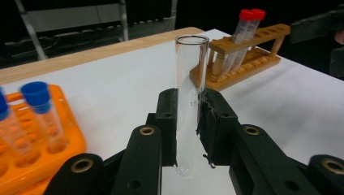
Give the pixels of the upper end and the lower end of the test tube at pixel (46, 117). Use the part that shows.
(31, 82) and (60, 151)
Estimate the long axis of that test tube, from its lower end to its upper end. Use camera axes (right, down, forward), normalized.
(0.18, -0.74, -0.65)
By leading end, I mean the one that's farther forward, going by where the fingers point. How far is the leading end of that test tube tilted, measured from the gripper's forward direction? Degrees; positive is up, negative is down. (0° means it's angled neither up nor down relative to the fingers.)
-66
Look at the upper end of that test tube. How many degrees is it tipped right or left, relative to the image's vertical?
23° left.
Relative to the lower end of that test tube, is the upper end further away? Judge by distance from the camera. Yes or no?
No.
